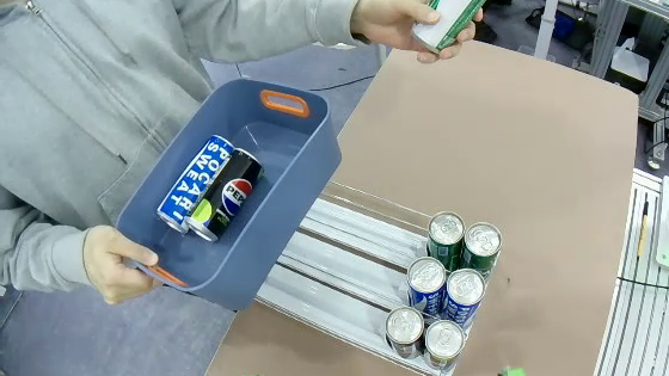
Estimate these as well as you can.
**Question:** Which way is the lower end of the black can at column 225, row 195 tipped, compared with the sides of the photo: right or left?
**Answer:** Left

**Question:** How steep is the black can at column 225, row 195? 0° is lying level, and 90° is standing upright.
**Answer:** 3 degrees

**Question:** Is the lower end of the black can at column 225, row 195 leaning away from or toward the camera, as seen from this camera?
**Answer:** Toward the camera

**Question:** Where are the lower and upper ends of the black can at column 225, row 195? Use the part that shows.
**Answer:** column 199, row 236 and column 252, row 155

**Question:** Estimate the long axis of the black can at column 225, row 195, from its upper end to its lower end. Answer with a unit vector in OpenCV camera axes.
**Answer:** x=-0.48, y=0.80, z=-0.35

